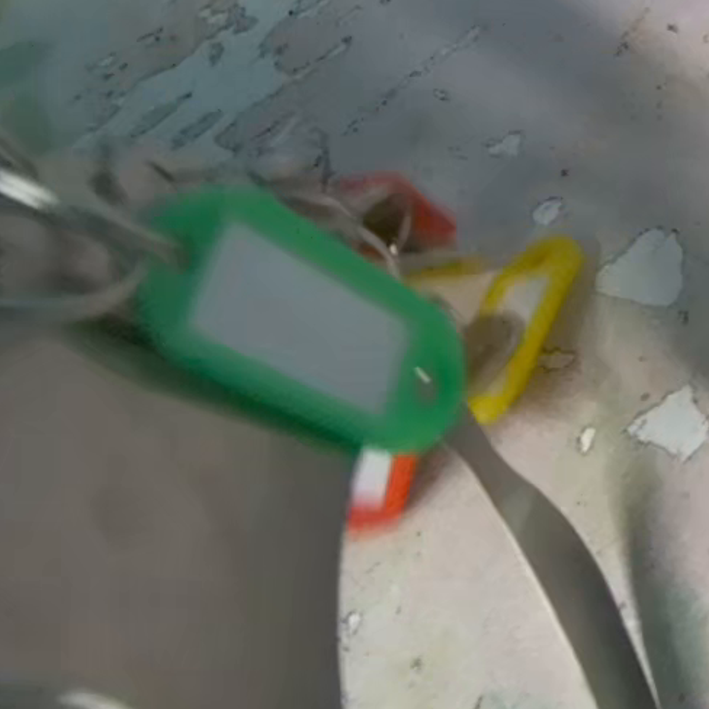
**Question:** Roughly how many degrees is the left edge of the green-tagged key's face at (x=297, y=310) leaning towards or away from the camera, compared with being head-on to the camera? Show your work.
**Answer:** Normal (right, down, forward): [0.59, -0.23, -0.77]
Result: Towards by 36 degrees.

